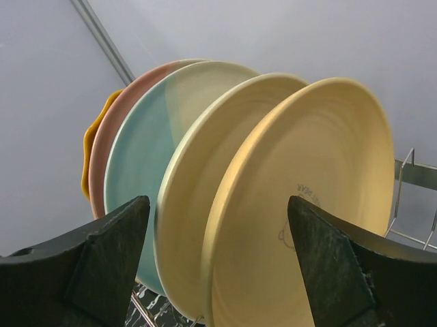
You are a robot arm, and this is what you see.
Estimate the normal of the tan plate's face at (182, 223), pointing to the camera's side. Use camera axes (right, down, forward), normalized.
(0.70, 0.16, -0.70)
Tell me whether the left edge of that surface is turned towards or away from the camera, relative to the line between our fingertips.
towards
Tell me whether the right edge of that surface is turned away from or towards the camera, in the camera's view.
away
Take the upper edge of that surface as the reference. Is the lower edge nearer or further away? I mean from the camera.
further away
